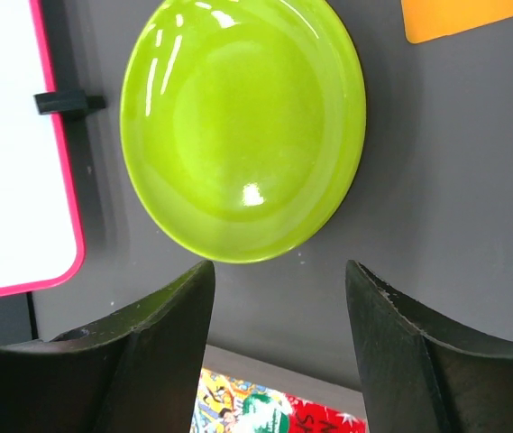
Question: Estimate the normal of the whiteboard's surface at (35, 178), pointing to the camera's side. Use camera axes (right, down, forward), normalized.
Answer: x=0.18, y=0.04, z=-0.98

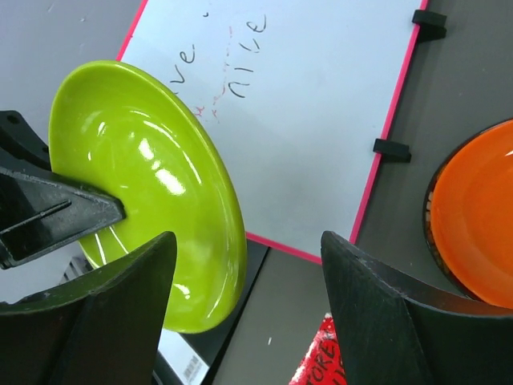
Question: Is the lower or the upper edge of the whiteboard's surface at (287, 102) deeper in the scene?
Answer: the upper edge

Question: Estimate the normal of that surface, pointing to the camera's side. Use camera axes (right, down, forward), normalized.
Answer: x=-0.08, y=-0.18, z=-0.98

